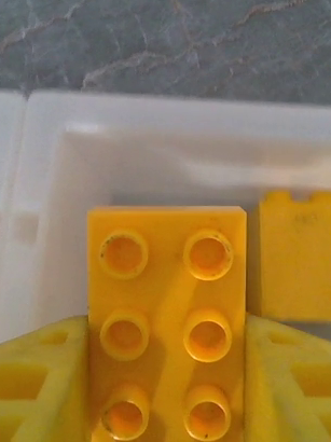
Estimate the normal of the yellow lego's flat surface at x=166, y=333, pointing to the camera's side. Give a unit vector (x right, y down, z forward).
x=-0.01, y=0.08, z=-1.00

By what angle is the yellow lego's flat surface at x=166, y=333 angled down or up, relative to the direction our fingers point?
27° up

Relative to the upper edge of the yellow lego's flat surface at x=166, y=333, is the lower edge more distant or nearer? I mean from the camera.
more distant

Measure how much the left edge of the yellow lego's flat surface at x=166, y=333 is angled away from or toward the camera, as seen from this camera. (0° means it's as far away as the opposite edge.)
0°

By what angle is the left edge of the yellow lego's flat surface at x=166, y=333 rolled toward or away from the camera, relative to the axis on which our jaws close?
0°

